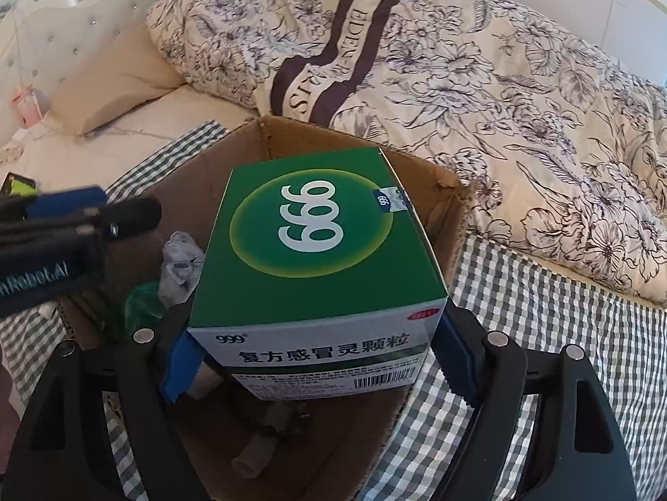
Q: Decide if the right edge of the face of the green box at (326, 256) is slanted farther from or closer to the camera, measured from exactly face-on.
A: Closer.
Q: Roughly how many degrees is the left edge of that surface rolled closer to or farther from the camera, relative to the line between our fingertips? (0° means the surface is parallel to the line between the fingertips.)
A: Farther by 8°.
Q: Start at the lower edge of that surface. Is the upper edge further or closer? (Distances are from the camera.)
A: Further.
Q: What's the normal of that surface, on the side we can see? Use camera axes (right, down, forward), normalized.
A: x=-0.10, y=-0.63, z=-0.77
